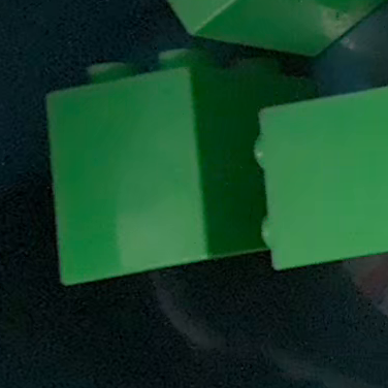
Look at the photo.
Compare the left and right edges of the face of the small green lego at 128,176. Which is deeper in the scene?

left

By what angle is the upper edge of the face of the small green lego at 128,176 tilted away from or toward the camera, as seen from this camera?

0 deg

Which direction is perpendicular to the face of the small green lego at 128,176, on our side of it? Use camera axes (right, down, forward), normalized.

x=-0.71, y=0.02, z=-0.70

